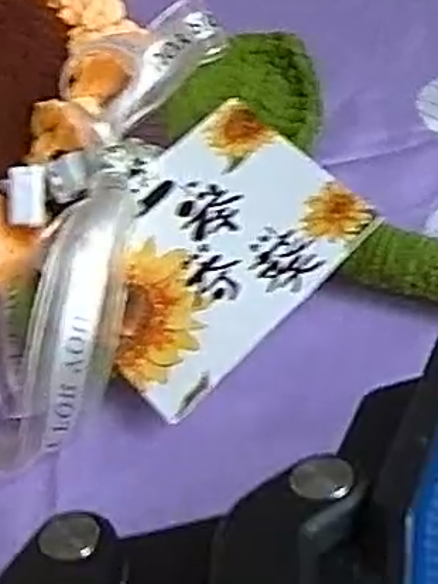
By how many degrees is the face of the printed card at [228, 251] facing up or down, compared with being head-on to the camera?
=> 31 degrees up.
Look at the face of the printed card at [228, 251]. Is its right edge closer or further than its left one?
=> Closer.
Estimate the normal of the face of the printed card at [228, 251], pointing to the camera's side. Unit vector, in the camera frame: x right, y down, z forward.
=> x=-0.25, y=-0.46, z=-0.85
